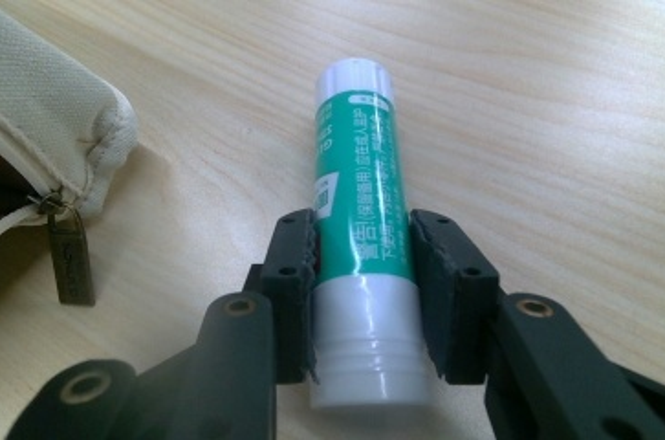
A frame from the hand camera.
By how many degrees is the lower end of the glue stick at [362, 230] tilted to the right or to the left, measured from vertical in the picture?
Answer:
Right by 4°.
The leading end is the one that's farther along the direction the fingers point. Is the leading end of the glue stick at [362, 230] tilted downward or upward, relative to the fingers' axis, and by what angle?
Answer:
Up by 45°.
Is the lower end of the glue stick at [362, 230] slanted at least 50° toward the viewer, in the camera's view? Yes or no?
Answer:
No.
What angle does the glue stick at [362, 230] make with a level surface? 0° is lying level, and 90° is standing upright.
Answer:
3°.
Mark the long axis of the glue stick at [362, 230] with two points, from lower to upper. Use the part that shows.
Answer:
[373, 407] and [350, 59]
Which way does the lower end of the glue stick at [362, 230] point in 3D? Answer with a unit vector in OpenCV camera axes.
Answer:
[0.03, 0.89, -0.45]
